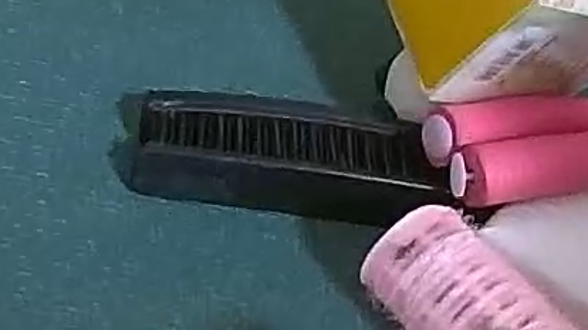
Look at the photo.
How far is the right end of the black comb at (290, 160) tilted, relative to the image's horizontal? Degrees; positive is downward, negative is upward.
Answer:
8
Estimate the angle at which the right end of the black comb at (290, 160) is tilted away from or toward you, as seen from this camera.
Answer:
away by 3°
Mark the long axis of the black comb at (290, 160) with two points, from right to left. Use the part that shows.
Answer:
(451, 184) and (129, 137)
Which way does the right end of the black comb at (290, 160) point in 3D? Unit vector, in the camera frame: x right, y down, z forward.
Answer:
x=0.99, y=0.14, z=0.06
